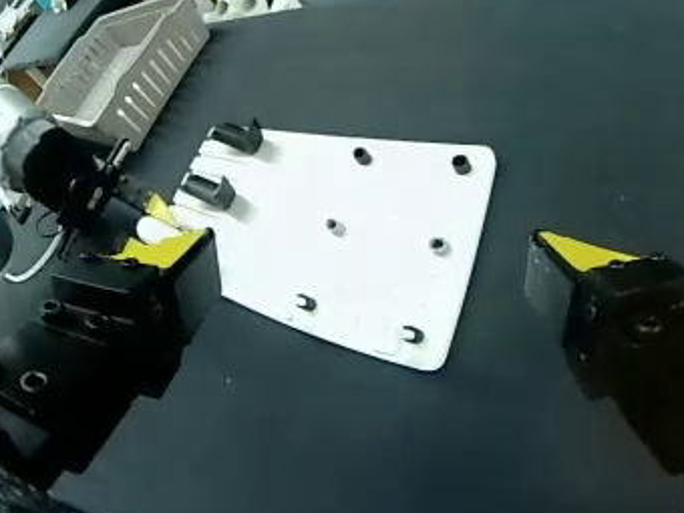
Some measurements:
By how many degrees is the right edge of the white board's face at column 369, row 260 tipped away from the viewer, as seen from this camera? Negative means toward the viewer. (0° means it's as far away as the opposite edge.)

-25

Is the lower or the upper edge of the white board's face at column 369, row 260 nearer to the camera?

lower

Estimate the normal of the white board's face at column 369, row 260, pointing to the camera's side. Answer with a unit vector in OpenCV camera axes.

[-0.45, -0.30, -0.84]

